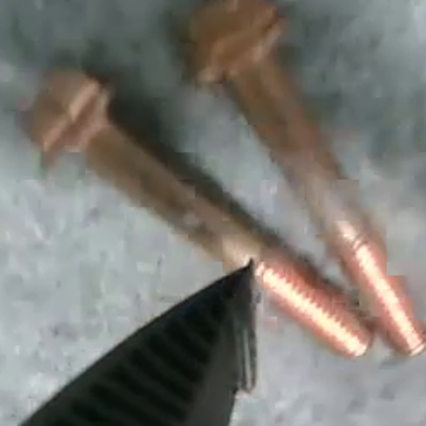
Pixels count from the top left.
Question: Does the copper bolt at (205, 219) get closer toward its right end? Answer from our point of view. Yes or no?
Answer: No

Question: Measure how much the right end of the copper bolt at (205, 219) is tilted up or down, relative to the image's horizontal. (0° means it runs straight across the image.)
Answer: Down by 37 degrees

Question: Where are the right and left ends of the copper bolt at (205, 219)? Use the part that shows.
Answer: (371, 343) and (35, 91)

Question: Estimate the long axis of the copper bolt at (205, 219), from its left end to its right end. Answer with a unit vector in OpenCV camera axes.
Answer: x=0.78, y=0.59, z=0.22

